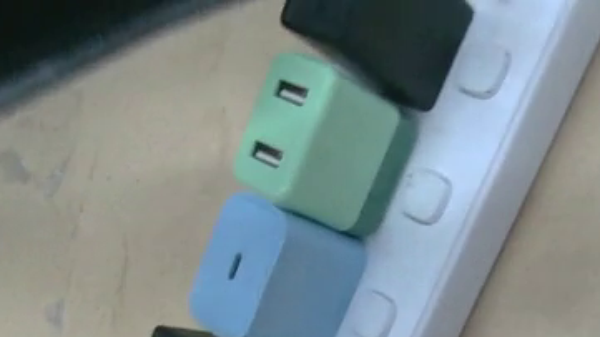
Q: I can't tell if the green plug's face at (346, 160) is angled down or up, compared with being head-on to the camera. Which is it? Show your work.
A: Normal (right, down, forward): (0.60, 0.29, -0.74)
Result: down
